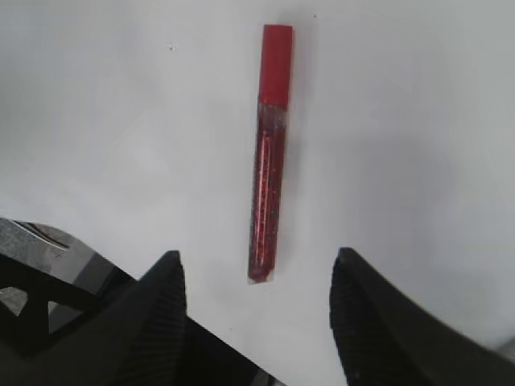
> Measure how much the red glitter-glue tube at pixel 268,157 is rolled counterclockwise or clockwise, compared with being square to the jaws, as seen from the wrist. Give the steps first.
Ends: upper 278,25; lower 259,283
Axis, lower to upper (right, down, forward): x=0.06, y=-0.92, z=-0.38
Fingers: x=-0.02, y=-0.45, z=0.89
Result: clockwise by 3°
